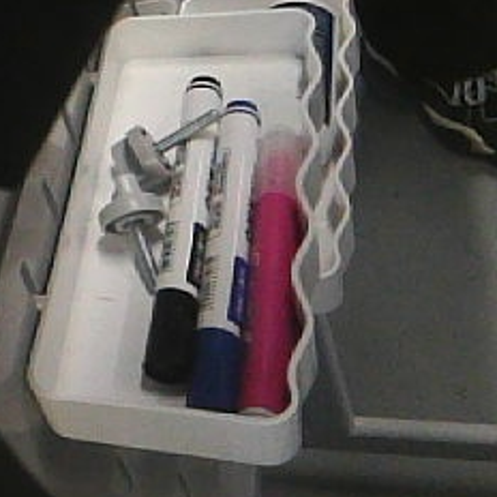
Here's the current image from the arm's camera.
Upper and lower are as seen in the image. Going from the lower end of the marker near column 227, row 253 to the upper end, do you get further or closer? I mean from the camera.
Further.
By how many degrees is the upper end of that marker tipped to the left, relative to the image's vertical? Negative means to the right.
-5
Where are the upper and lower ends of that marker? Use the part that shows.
column 240, row 101 and column 214, row 411
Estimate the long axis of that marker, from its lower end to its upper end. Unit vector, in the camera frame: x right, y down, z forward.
(0.07, -0.76, 0.65)
